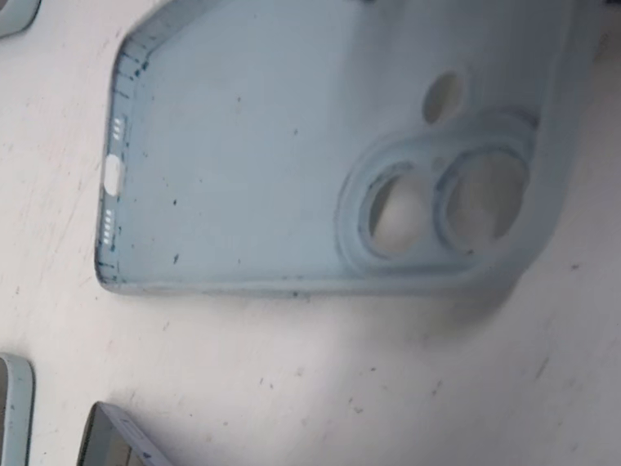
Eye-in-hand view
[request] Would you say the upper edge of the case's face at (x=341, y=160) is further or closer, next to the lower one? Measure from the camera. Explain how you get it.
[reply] Normal (right, down, forward): [-0.55, -0.35, -0.76]
Result: further
